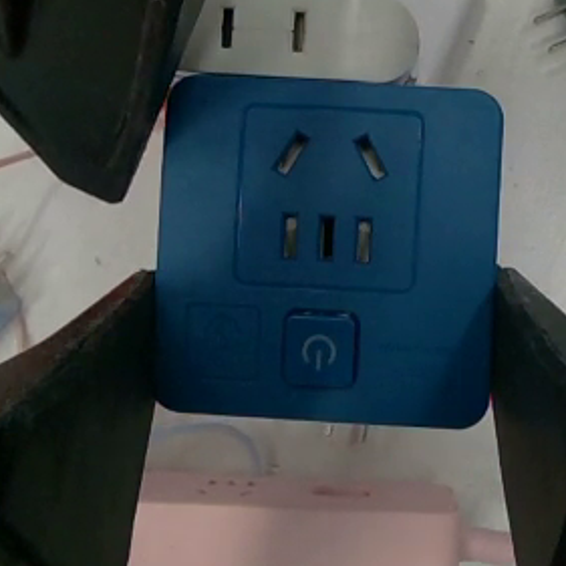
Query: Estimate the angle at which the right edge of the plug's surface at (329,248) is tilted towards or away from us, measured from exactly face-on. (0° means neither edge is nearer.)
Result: Towards by 5°.
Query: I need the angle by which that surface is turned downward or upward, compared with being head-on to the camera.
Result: Down by 4°.
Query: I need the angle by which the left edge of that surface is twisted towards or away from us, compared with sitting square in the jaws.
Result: Away by 3°.
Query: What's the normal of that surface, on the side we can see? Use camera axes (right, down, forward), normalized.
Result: x=-0.15, y=0.10, z=-0.98
